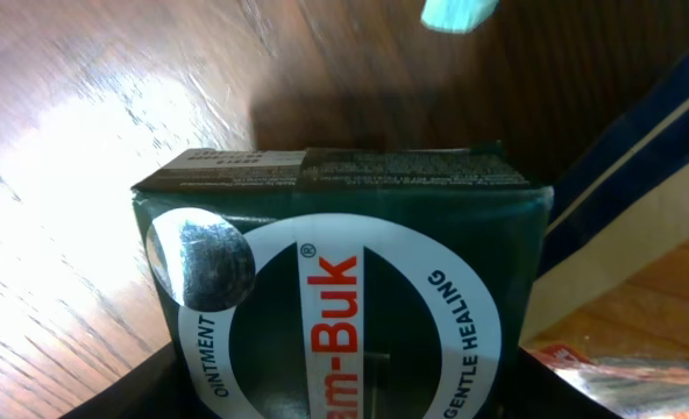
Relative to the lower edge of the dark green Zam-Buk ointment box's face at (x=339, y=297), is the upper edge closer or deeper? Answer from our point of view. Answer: Closer.
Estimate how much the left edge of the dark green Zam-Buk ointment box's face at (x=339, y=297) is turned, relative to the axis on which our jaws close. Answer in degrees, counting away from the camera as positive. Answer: 3
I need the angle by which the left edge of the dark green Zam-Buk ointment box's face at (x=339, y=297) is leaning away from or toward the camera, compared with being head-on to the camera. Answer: 4° away.
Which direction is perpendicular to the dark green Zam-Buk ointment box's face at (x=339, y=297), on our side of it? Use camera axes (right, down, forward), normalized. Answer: (-0.04, 0.35, -0.94)
